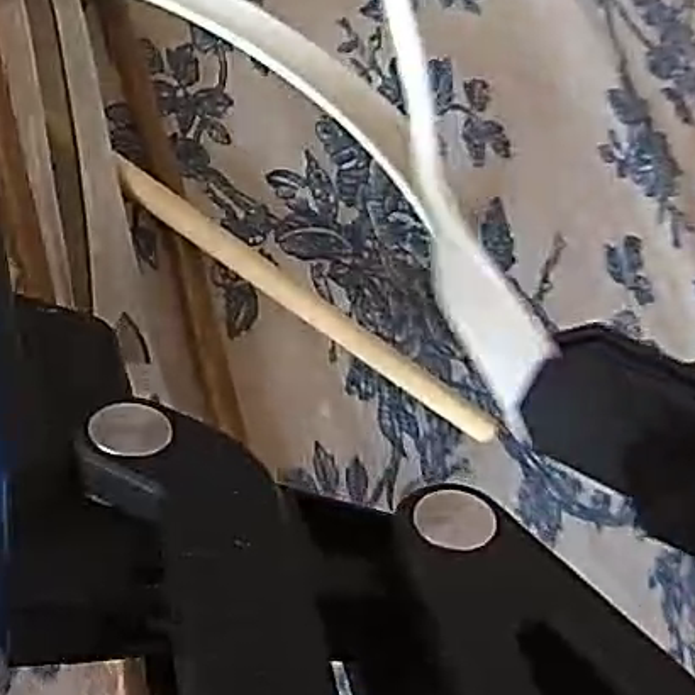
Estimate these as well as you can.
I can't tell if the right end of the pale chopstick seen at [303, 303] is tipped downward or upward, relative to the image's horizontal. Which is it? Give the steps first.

Ends: right [495, 437]; left [111, 165]
Result: down

